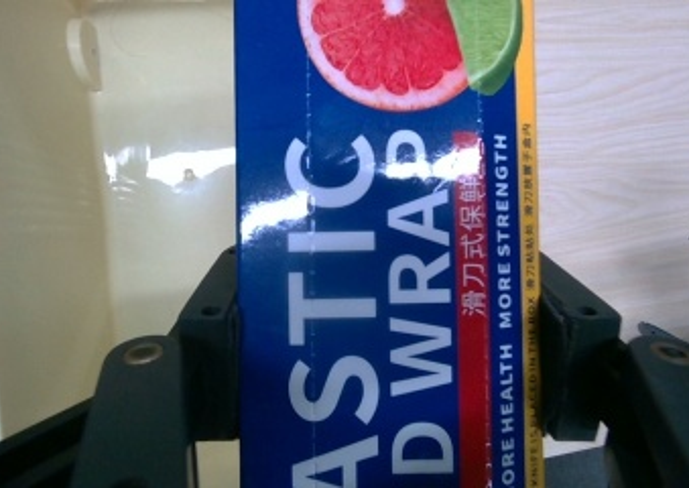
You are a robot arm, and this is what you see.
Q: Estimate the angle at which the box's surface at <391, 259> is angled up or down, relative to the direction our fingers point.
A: 19 degrees up
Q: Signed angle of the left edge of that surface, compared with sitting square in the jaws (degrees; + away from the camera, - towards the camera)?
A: -2
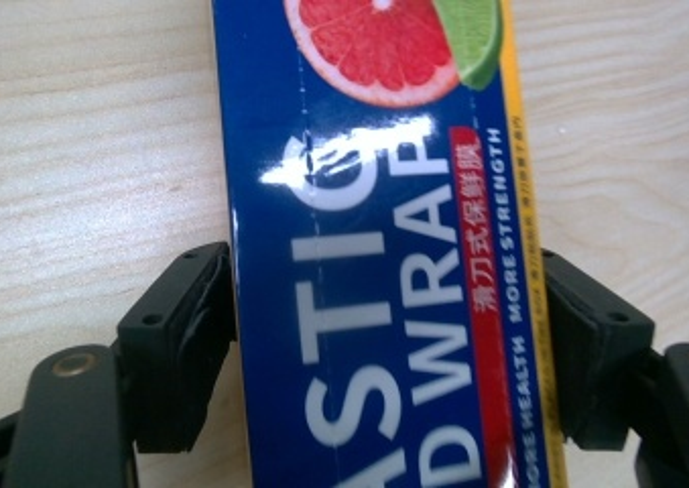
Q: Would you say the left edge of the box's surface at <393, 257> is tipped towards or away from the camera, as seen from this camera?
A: Towards
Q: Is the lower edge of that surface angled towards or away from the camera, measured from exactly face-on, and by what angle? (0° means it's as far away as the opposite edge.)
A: 4 degrees towards
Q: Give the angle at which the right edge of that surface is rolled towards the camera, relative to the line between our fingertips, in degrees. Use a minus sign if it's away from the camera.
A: -7
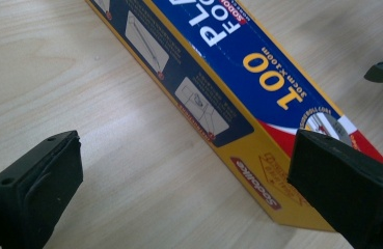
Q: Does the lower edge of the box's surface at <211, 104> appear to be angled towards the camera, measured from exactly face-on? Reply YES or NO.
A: NO
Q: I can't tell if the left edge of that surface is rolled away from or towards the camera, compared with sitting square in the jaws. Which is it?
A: Away
